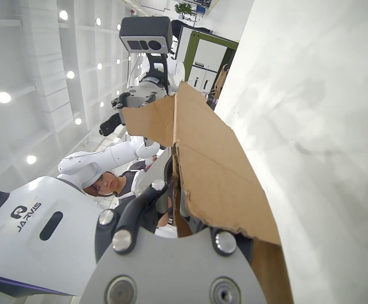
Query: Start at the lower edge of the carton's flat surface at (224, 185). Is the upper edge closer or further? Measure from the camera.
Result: Further.
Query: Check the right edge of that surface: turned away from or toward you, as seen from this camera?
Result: Away from me.
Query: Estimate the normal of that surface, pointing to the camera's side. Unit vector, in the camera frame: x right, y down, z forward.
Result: [0.36, -0.61, -0.70]
